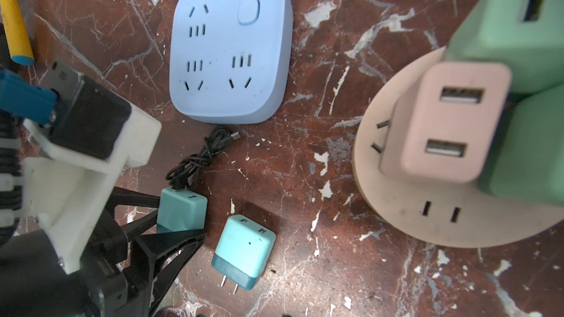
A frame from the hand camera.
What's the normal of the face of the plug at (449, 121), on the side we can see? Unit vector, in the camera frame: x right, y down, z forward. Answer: [-0.20, -0.06, -0.98]
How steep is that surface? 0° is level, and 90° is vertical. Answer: 4°.
